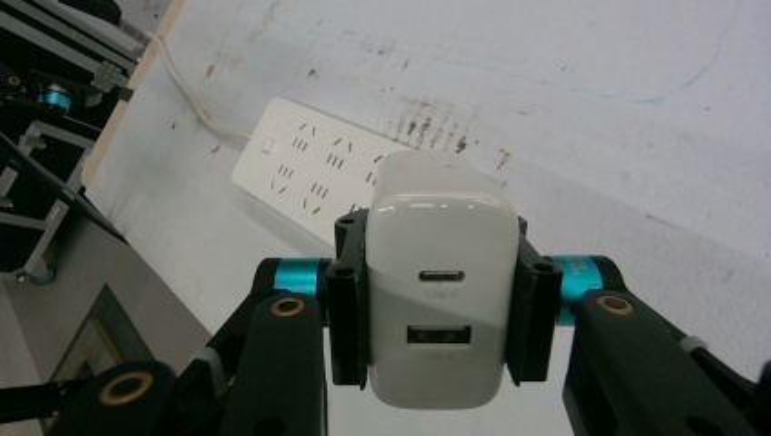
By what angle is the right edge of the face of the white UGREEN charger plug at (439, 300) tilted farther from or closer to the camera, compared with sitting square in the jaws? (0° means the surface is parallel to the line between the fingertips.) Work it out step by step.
Normal (right, down, forward): [-0.02, 0.30, -0.96]
Line between the fingertips: [1.00, 0.01, 0.01]
Result: 1 degree closer
